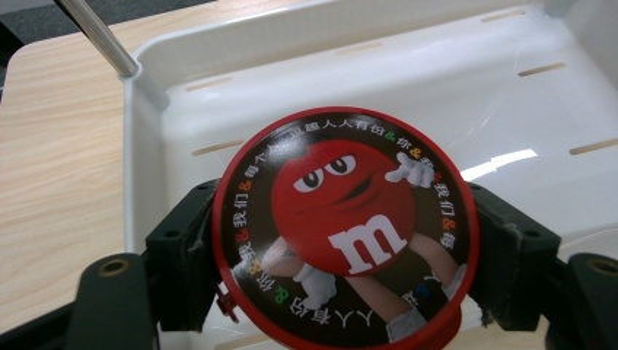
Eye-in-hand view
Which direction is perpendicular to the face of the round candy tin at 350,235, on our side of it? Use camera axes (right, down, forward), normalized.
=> x=0.00, y=-0.45, z=-0.89
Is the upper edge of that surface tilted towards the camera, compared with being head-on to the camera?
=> No.
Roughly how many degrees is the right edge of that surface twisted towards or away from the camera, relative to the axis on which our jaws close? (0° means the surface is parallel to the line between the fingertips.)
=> 0 deg.
